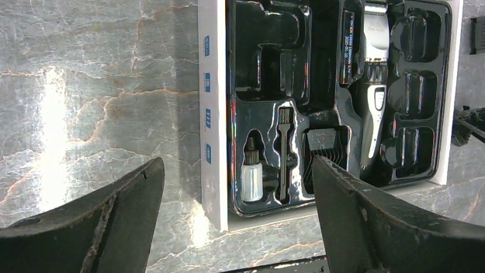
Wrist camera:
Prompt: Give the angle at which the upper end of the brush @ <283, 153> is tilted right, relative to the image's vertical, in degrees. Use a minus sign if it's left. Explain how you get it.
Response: Ends: upper <284, 107>; lower <283, 200>
Result: 1

